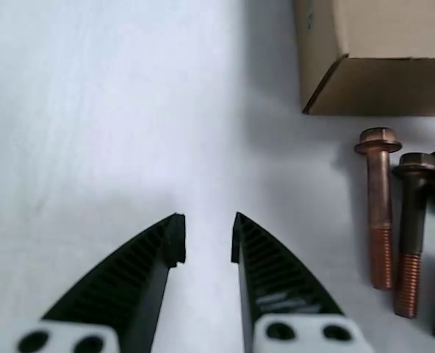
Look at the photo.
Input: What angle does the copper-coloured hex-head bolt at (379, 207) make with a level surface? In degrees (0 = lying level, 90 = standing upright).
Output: 7 degrees.
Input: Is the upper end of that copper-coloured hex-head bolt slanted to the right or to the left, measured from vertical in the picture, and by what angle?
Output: Left by 1 degree.
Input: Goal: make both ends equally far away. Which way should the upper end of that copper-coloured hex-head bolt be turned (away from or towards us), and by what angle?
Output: Turn it towards us by 6 degrees.
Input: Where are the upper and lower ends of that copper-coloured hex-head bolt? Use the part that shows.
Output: (378, 127) and (381, 289)
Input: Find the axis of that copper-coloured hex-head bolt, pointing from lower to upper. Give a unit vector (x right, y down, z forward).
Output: x=0.06, y=-0.98, z=0.16
